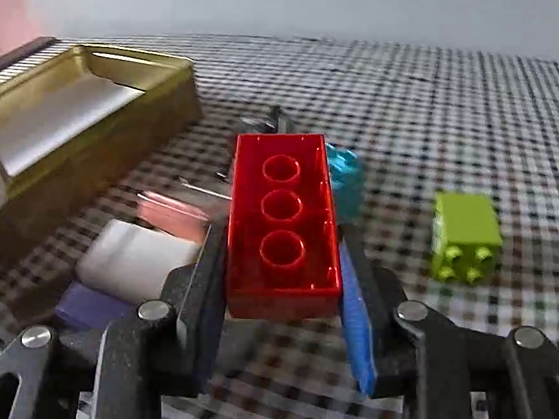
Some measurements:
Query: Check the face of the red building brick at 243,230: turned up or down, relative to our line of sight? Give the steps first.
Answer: Normal (right, down, forward): (-0.01, -0.58, -0.81)
Result: up
